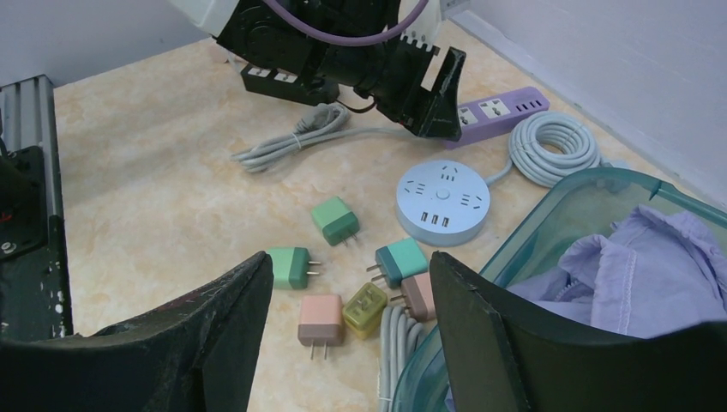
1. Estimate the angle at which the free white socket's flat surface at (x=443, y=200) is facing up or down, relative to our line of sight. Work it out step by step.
Normal (right, down, forward): [-0.06, -0.58, -0.81]
Result: Up by 36 deg.
